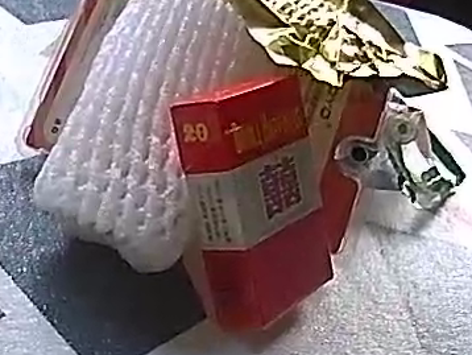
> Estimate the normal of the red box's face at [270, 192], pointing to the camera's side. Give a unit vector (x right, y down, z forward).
[0.78, -0.03, -0.62]
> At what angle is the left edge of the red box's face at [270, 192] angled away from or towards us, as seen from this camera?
54 degrees towards us
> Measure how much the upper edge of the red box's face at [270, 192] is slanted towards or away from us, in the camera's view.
1 degree away from us
